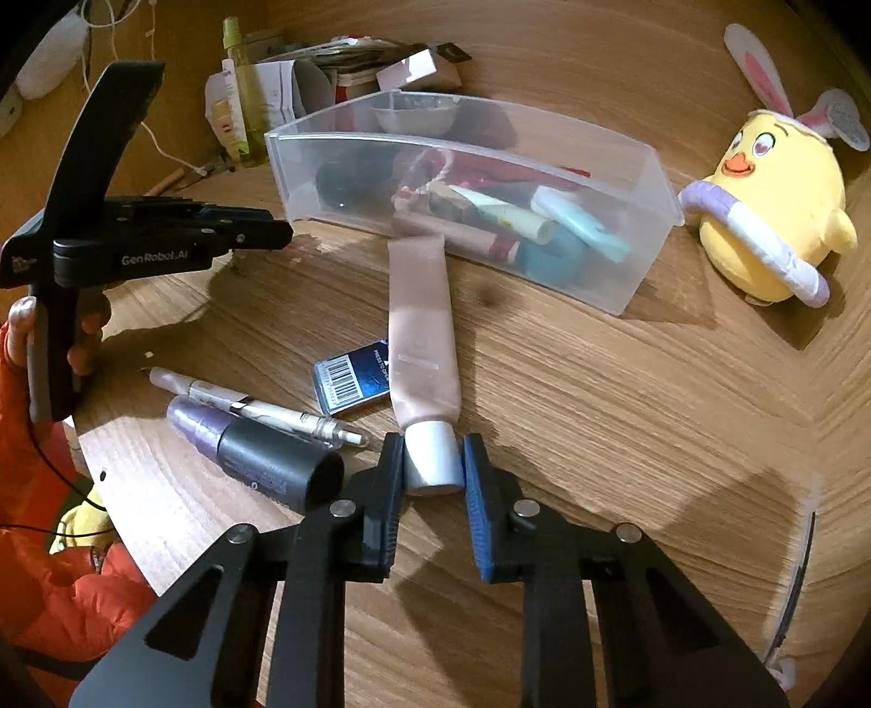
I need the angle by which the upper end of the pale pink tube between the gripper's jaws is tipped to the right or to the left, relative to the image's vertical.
4° left
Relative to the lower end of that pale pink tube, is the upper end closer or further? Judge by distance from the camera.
further
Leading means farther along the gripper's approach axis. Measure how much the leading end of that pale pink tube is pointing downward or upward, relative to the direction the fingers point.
39° up
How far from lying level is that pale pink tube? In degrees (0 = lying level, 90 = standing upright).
0°
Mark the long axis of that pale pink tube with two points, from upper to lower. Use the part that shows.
(414, 236) and (432, 494)
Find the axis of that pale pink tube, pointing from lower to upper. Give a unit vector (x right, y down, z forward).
[-0.08, -0.79, 0.60]
